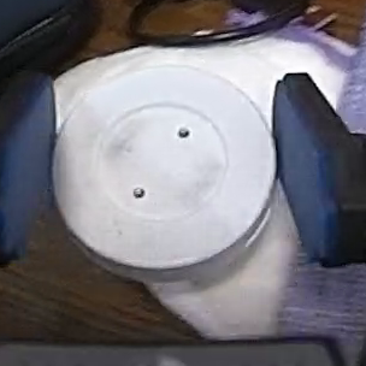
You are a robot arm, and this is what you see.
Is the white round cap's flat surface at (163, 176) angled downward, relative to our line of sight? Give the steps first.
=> Normal (right, down, forward): (-0.07, -0.33, -0.94)
Result: no
